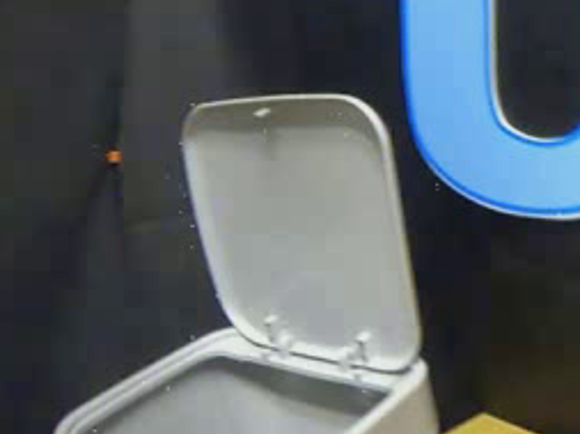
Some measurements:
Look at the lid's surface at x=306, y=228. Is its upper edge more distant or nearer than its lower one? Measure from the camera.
Nearer

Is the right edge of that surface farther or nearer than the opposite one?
Nearer

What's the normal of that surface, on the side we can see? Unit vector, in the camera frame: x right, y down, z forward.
x=-0.73, y=0.27, z=-0.63

